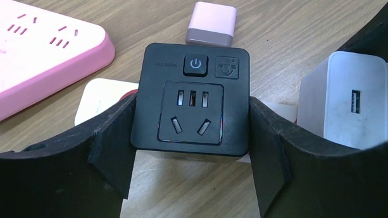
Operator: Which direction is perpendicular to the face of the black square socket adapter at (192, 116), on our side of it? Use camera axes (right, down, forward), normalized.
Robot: x=-0.03, y=-0.12, z=-0.99
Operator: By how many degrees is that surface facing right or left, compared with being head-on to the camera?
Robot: 2° left
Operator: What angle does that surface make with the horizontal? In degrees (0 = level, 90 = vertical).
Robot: 6°
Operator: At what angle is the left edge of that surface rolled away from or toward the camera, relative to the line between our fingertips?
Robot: 1° toward the camera
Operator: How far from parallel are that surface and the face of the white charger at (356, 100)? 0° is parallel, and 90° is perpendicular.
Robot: 6°
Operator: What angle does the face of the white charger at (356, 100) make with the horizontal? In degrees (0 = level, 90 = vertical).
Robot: 6°
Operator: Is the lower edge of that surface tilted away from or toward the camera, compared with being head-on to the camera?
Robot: toward the camera
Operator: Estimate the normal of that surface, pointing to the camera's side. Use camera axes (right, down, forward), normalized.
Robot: x=-0.12, y=-0.15, z=-0.98
